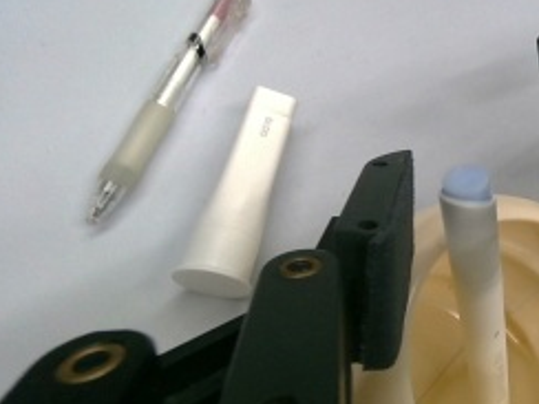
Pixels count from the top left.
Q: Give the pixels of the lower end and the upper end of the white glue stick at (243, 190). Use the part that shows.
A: (210, 294) and (276, 91)
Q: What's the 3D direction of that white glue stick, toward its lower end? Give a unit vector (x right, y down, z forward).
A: (-0.22, 0.86, -0.46)
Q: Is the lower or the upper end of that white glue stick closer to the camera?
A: Lower.
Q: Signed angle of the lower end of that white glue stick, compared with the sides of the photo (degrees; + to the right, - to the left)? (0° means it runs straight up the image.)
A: -18
